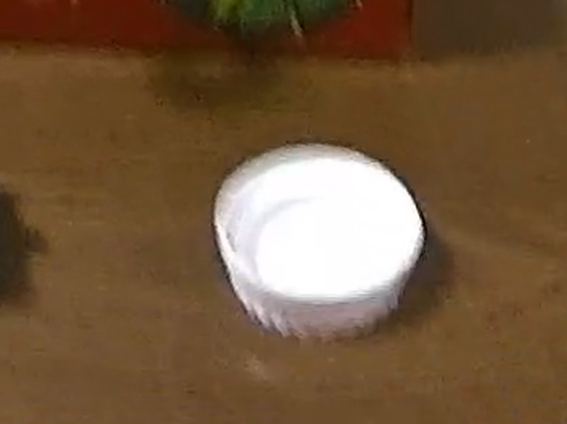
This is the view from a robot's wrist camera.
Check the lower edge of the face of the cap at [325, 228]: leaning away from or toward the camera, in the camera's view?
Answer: toward the camera
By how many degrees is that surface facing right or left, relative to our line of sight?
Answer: 0 deg
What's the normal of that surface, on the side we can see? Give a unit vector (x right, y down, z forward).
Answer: [-0.03, -0.67, -0.74]
